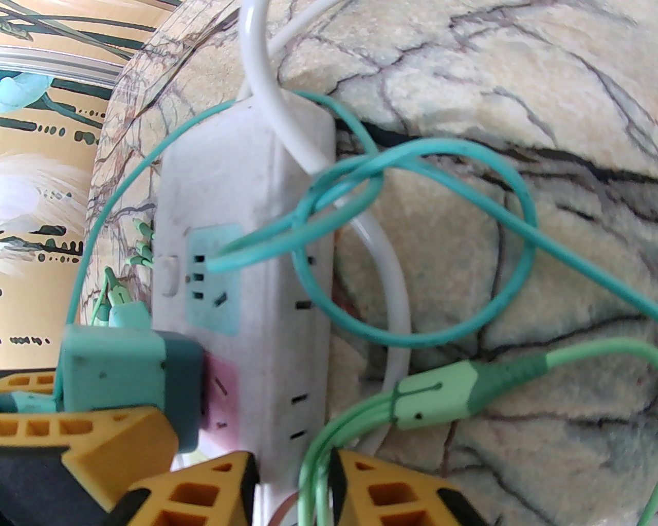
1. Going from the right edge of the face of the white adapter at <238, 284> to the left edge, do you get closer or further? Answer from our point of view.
Further.
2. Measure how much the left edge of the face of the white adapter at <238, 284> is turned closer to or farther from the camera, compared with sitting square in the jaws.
Farther by 41 deg.
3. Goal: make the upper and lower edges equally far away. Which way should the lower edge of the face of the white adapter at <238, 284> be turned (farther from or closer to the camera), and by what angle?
Turn it farther from the camera by 1 deg.
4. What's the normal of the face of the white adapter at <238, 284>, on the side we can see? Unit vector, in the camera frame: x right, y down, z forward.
x=-0.59, y=-0.05, z=-0.81
